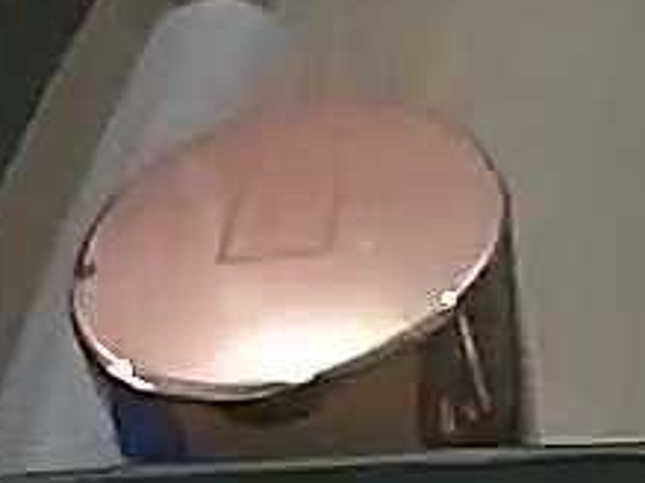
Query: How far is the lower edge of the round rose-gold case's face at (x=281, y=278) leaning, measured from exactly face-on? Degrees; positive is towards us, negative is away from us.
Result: 50
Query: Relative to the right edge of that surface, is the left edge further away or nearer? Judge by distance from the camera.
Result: further away
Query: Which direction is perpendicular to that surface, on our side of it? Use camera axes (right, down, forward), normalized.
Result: (-0.18, -0.76, -0.62)
